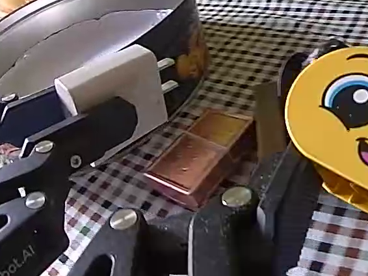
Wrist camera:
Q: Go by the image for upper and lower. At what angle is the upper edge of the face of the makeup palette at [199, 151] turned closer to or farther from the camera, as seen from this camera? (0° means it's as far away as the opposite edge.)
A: 51 degrees farther
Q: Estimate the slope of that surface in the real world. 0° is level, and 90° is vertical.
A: 2 degrees
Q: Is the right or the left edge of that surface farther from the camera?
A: Left
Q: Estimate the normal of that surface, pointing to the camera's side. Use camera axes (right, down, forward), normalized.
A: (-0.32, -0.76, -0.57)
